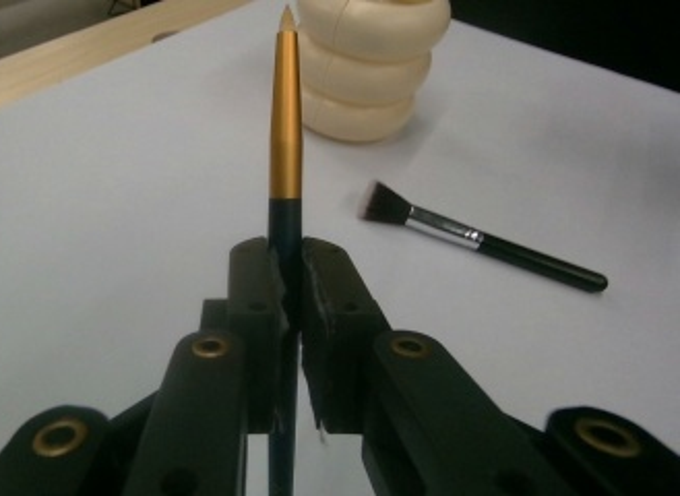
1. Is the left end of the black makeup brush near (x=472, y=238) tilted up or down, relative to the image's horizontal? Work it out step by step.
Ends: left (x=364, y=198); right (x=605, y=287)
Result: Up
